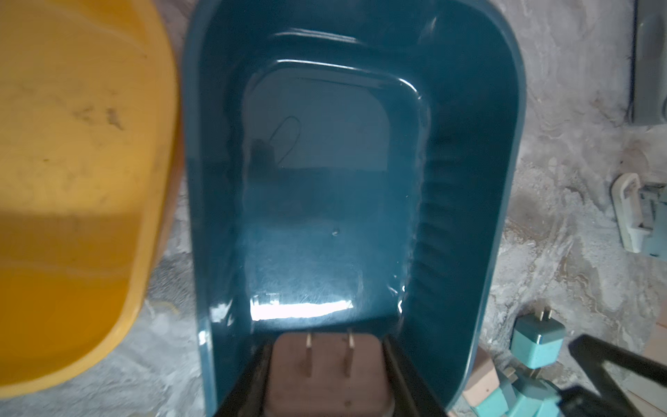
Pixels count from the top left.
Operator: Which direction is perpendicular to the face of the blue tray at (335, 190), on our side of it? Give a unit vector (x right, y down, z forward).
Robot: [0.28, 0.22, -0.94]
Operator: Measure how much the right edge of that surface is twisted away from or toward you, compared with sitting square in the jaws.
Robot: away by 15 degrees
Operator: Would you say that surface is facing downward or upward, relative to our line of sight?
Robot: down
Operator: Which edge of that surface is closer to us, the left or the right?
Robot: left
